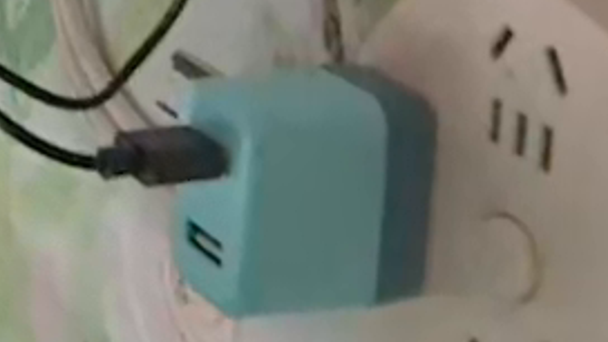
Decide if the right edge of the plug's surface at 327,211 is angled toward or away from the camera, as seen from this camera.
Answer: away from the camera
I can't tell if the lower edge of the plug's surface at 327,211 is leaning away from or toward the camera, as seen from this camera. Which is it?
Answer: away from the camera
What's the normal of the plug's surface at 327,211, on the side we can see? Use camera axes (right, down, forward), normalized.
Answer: x=0.59, y=0.33, z=-0.74
